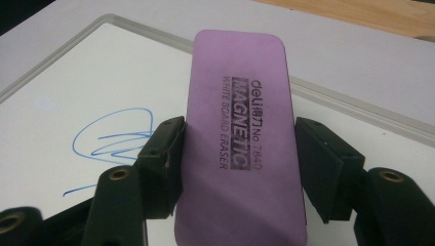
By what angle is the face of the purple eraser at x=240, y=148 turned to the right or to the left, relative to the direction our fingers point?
1 degree left

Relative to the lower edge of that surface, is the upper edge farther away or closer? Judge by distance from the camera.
farther away

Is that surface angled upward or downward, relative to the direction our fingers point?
up

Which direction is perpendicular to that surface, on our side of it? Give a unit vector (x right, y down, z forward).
x=0.00, y=-0.39, z=-0.92

